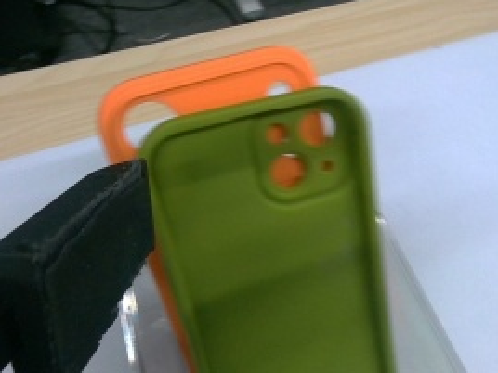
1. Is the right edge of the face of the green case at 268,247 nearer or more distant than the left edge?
More distant.
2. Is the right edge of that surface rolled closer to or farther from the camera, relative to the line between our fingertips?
Farther.
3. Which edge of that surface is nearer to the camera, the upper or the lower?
Upper.
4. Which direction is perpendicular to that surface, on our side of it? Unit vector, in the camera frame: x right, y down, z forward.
(0.14, 0.27, -0.95)
